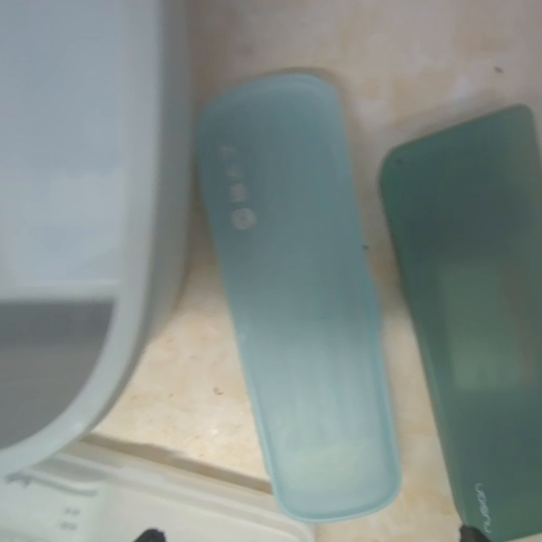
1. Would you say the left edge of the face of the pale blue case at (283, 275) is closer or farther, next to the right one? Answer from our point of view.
Farther.
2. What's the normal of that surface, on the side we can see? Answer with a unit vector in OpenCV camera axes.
(-0.20, 0.00, -0.98)
